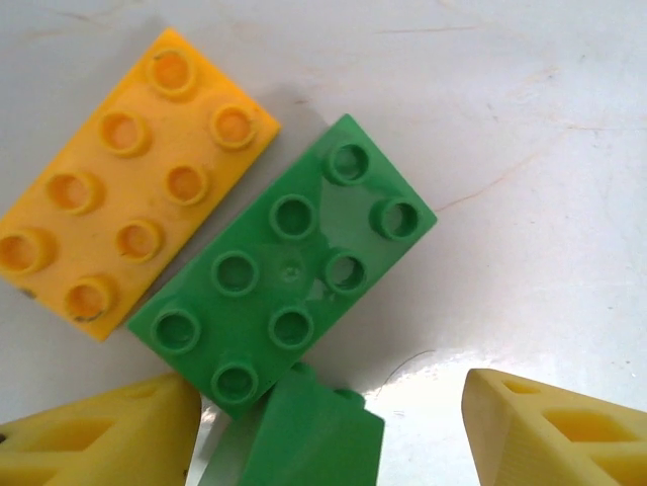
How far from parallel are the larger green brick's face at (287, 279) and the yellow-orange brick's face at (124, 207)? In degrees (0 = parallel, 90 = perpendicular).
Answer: 3 deg.
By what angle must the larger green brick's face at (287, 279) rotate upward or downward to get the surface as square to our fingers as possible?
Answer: Turn it down by 19 deg.
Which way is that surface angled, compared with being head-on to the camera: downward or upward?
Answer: Down.
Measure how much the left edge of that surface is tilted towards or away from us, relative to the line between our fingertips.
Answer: Towards by 14 deg.
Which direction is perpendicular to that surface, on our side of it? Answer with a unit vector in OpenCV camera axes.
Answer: x=0.23, y=0.10, z=-0.97
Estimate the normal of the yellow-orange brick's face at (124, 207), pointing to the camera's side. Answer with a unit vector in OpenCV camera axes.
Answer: x=0.19, y=0.11, z=-0.98
